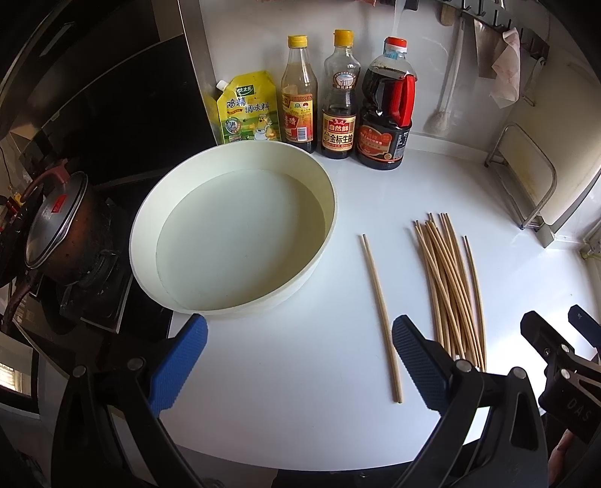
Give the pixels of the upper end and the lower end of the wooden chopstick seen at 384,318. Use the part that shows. 362,234 and 398,403
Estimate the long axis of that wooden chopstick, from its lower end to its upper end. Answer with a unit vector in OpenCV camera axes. (-0.10, -0.83, 0.54)
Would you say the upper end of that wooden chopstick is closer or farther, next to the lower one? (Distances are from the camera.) Farther.
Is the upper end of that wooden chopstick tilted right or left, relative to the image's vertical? Left.
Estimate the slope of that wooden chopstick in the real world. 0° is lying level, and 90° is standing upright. 0 degrees.
